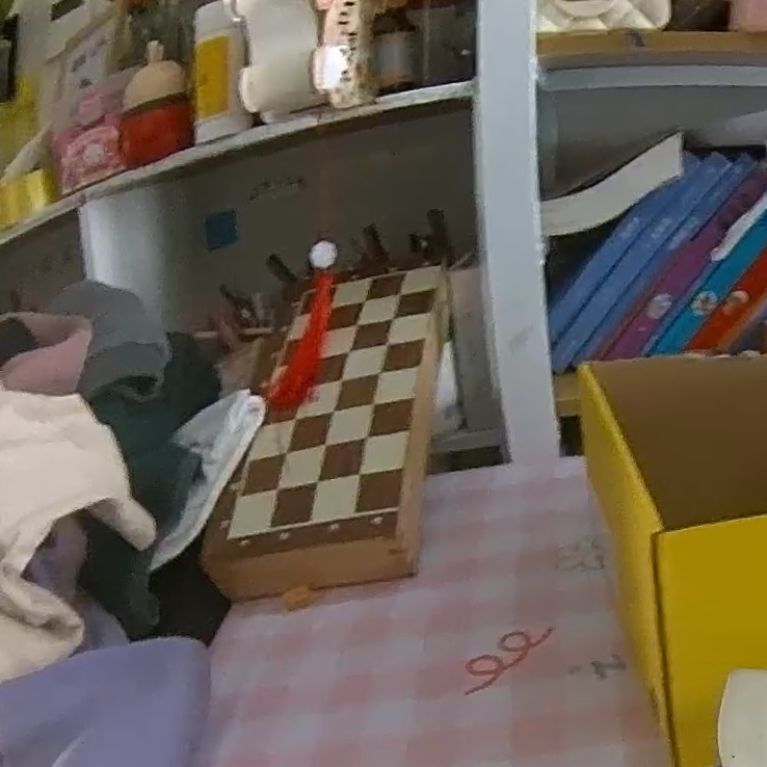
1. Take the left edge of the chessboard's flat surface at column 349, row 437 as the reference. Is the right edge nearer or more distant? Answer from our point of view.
nearer
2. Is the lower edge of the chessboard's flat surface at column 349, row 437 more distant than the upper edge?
no
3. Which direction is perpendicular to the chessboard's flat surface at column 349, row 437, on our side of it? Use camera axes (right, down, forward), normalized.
[-0.28, -0.72, -0.63]
